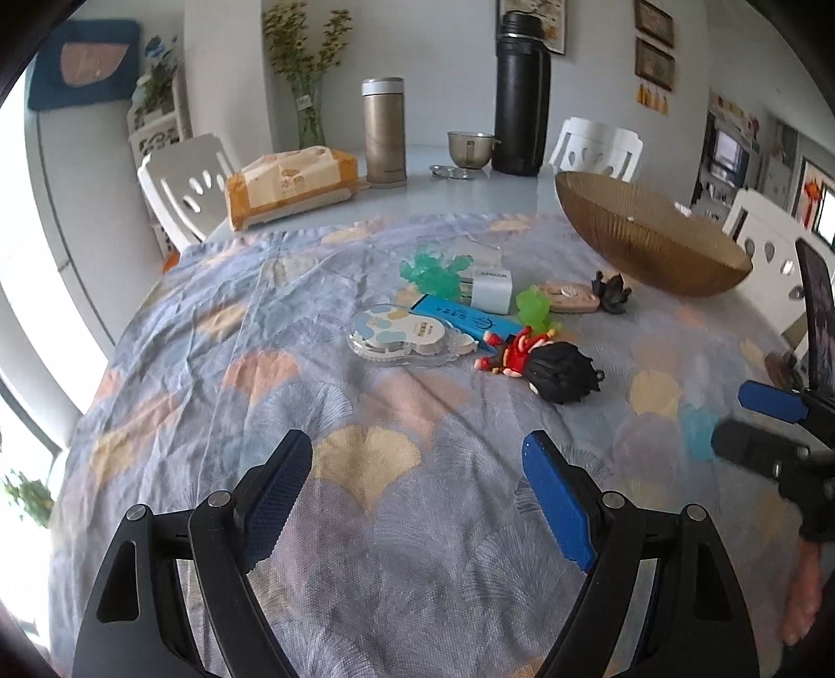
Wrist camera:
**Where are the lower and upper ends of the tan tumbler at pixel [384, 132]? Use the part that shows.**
[385, 187] and [383, 77]

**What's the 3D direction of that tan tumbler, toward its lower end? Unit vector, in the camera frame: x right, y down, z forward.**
[-0.02, 0.76, 0.65]

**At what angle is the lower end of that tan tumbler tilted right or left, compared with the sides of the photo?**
1° right

